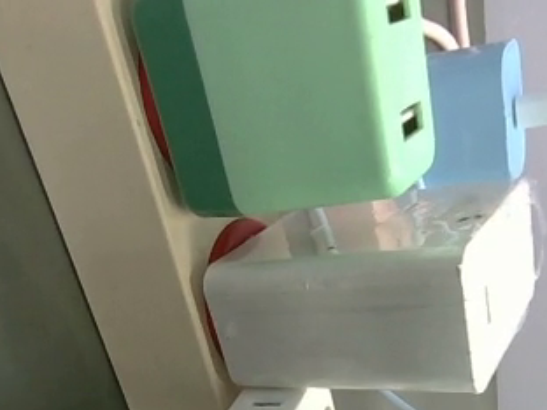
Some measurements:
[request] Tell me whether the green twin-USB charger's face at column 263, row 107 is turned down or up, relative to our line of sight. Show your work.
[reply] Normal (right, down, forward): (-0.43, 0.28, -0.86)
Result: Down
